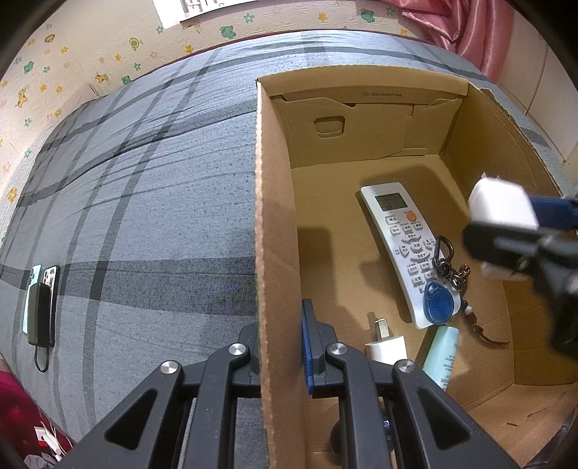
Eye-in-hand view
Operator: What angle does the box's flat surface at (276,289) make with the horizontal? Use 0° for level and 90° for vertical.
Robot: 74 deg
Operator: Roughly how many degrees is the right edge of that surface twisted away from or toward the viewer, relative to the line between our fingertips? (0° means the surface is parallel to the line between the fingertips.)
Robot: away by 66 deg
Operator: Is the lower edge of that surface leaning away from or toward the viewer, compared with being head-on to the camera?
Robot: toward
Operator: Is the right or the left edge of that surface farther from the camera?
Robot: right
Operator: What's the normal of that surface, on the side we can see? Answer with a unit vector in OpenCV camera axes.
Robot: [0.92, -0.23, -0.31]
